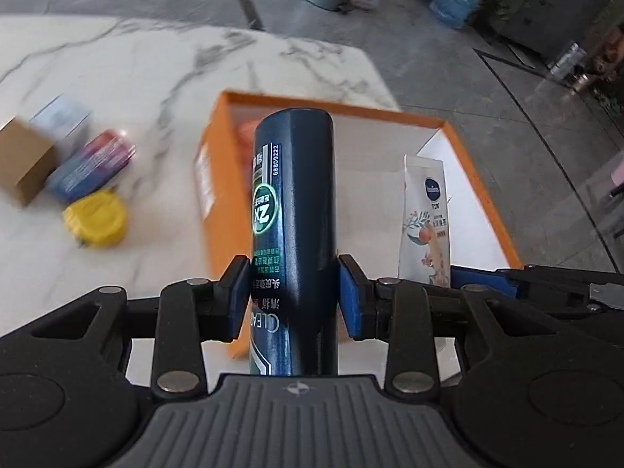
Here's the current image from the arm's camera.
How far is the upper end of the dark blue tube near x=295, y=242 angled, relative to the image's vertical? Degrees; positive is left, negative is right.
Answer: -1
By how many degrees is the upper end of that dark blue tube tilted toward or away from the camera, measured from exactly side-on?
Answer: away by 1 degree
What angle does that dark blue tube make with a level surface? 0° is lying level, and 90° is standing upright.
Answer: 27 degrees
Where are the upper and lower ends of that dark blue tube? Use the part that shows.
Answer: x=296, y=108 and x=293, y=375
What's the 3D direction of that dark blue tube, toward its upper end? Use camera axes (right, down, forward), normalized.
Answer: [0.01, -1.00, 0.04]
